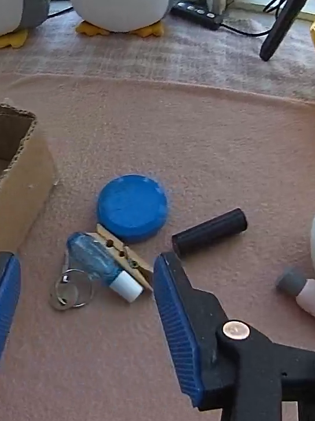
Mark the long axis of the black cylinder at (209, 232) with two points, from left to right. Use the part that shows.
(173, 248) and (245, 216)
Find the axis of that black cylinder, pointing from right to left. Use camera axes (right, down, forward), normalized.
[-0.91, 0.35, -0.21]
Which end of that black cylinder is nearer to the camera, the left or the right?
The left end.
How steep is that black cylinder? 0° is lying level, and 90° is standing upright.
1°.
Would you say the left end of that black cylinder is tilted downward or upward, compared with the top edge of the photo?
Downward.
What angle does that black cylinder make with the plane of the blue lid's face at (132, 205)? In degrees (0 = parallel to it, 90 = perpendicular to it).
1°.
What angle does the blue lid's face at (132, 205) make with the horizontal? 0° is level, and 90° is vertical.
1°.
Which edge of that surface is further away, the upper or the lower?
The upper edge.
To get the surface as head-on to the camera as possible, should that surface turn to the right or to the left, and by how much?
Turn it to the right by 4°.
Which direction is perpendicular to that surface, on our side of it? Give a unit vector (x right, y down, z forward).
[0.00, -0.53, -0.85]
